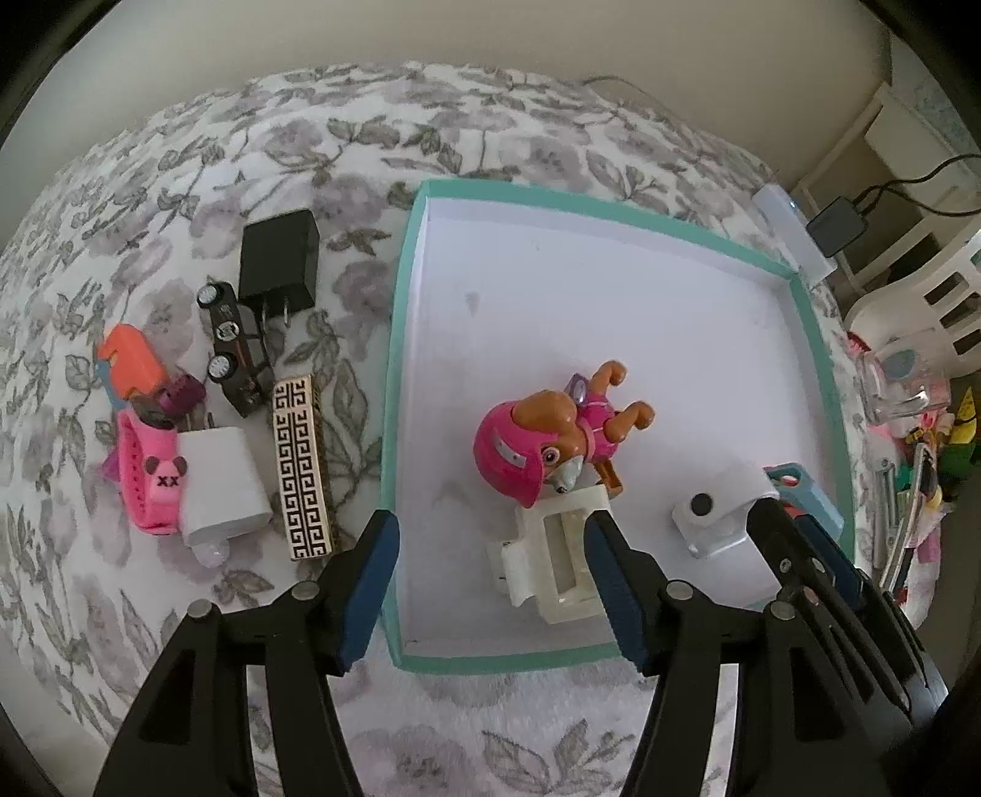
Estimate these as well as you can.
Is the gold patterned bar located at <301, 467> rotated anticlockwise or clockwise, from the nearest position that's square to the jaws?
Anticlockwise

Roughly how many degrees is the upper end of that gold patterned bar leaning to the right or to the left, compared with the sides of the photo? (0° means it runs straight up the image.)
Left by 7°

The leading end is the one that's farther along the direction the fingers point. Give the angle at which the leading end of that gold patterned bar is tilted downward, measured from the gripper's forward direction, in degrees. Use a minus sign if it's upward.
-61

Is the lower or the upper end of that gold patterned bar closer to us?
Lower

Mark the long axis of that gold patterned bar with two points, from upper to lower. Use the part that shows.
<294, 375> and <315, 557>

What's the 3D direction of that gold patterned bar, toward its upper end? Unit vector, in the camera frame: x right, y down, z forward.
(-0.22, -0.93, 0.29)

